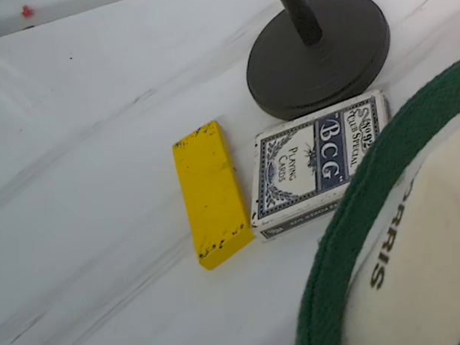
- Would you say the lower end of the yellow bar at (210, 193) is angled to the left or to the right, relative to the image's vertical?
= right
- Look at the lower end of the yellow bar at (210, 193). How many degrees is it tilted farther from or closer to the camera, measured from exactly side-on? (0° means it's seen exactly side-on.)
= 36 deg closer
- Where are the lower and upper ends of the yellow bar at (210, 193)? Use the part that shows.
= (226, 262) and (195, 127)
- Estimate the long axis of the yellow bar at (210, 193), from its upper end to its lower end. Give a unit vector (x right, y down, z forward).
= (0.28, 0.76, -0.59)
